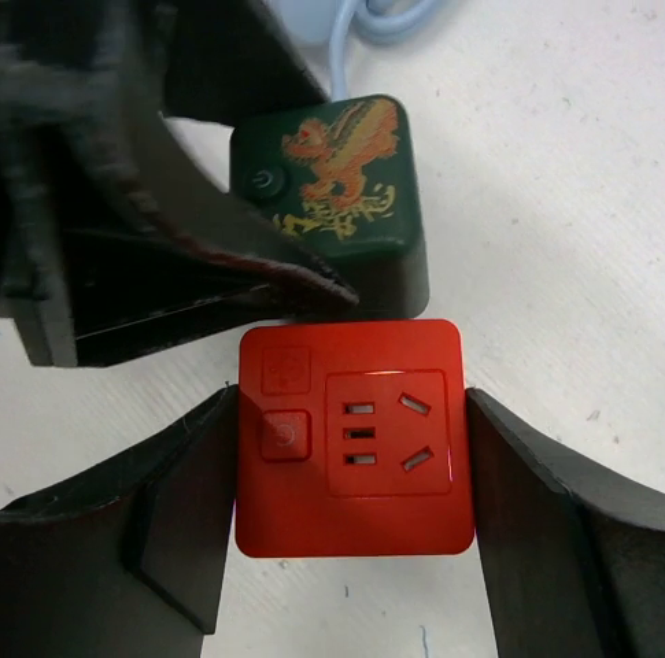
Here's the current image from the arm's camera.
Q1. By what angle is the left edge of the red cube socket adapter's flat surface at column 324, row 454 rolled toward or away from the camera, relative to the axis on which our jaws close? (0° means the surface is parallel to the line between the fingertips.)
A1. Away by 2°.

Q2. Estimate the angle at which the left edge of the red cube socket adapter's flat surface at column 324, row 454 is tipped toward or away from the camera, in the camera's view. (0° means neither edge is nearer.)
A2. Away by 6°.

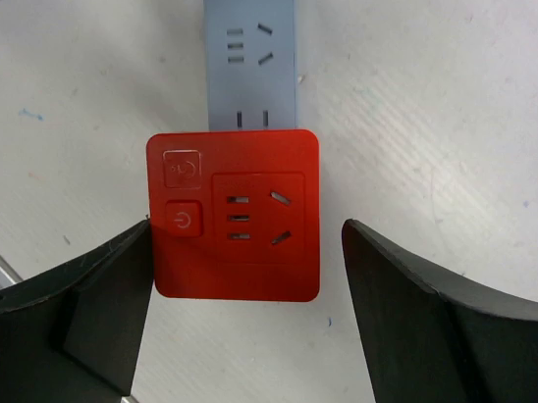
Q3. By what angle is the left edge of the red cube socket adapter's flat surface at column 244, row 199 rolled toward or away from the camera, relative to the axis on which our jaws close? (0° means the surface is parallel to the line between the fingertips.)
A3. Away by 7°.

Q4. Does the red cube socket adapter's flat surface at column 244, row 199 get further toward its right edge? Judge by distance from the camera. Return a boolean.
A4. False

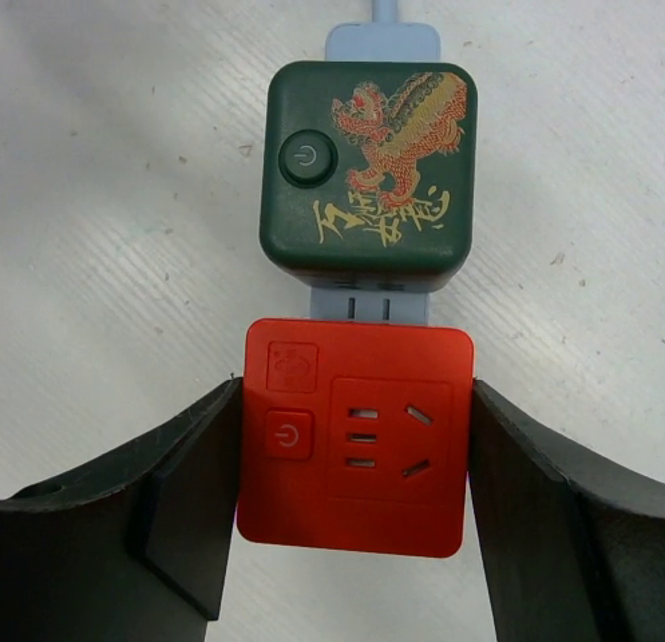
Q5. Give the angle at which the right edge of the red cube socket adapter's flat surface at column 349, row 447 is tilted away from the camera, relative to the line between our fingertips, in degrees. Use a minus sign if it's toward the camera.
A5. -2

